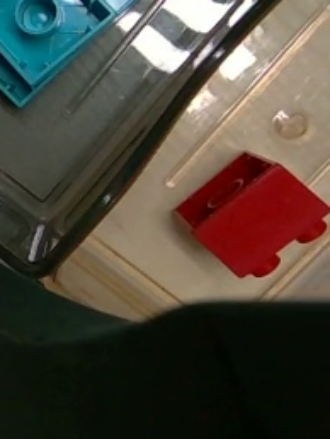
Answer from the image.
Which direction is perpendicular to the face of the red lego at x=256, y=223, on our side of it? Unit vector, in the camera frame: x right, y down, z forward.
[0.12, 0.26, -0.96]

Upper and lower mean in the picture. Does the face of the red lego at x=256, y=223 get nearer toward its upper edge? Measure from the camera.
yes

